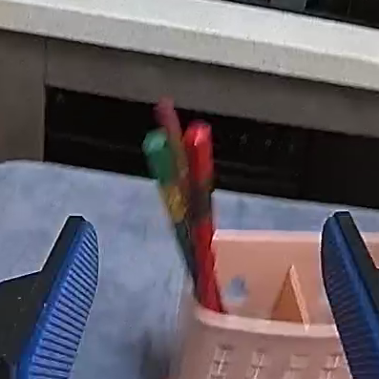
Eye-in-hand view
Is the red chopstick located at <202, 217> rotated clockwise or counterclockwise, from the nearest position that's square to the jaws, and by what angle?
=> Counterclockwise by 3°.
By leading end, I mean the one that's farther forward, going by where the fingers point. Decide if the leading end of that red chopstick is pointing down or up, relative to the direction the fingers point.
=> Down.
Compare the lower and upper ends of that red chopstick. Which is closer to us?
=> The upper end.
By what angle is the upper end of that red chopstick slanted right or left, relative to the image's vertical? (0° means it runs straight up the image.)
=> Left by 4°.
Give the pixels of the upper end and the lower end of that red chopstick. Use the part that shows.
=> <196, 121> and <209, 313>
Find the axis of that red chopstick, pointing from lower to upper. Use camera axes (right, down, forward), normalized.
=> (-0.06, -0.70, -0.71)
